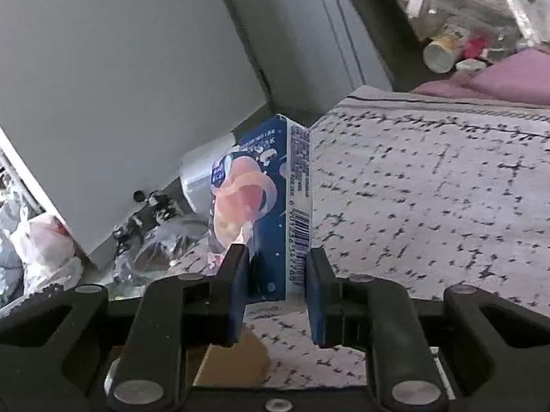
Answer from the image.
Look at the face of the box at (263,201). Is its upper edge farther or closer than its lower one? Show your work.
Normal (right, down, forward): [-0.55, -0.35, -0.76]
Result: farther
